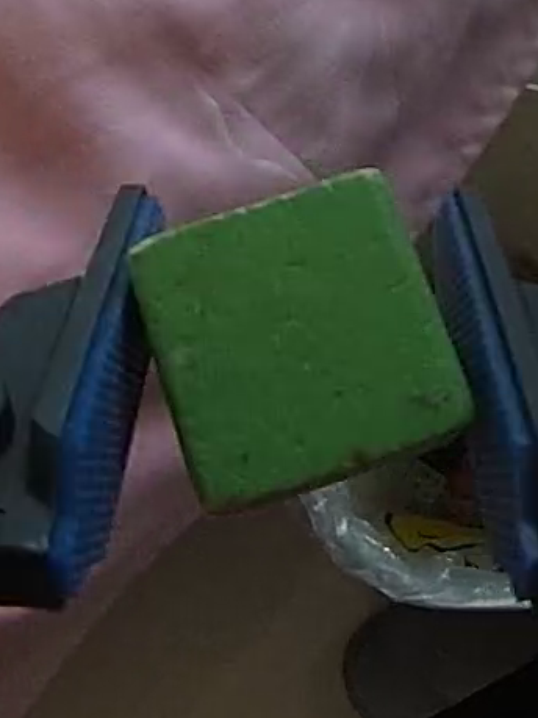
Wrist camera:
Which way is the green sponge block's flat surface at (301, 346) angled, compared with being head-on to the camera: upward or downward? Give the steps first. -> Normal (right, down, forward): (-0.08, -0.15, -0.99)
Result: Up.
